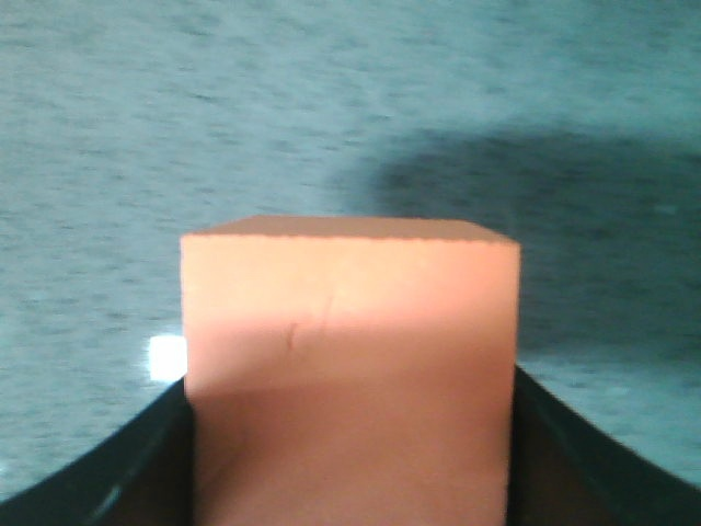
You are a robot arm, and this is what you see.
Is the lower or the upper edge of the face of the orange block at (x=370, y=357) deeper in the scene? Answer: lower
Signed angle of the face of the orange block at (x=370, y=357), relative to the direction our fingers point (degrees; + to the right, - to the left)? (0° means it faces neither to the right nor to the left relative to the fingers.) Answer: -2
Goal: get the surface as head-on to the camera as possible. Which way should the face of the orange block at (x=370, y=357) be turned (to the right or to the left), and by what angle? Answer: 0°
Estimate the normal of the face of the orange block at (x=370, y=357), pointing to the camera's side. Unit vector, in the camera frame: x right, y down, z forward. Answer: x=-0.04, y=0.11, z=-0.99
